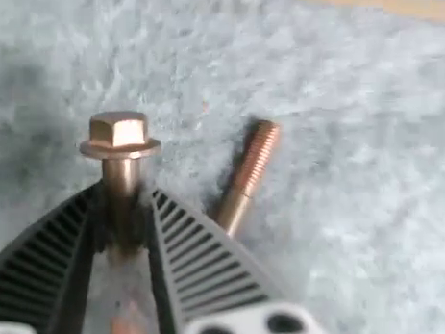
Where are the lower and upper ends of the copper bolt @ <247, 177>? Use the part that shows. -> <221, 232> and <273, 122>
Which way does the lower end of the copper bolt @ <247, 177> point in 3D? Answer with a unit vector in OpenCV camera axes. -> x=-0.43, y=0.90, z=-0.05
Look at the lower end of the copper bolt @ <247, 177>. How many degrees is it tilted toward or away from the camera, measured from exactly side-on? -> 3 degrees toward the camera
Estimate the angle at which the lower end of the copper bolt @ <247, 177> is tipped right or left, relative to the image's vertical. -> 25 degrees left
